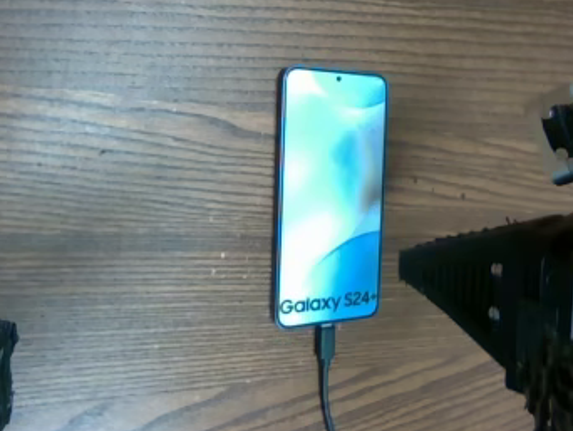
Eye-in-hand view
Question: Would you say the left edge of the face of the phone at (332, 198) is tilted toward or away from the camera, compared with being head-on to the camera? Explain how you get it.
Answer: Normal (right, down, forward): (0.43, 0.14, -0.89)
Result: toward the camera

